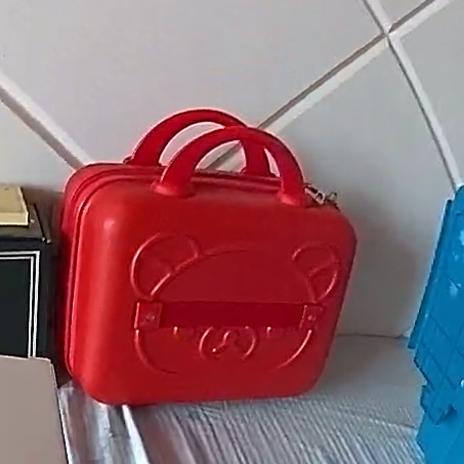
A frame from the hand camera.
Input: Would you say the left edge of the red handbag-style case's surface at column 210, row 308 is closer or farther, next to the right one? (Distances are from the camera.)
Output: closer
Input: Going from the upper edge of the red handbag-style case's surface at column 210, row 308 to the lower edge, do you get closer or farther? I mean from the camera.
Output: farther
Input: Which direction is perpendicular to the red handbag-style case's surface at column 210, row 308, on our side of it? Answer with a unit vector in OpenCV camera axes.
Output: x=0.44, y=0.34, z=-0.83
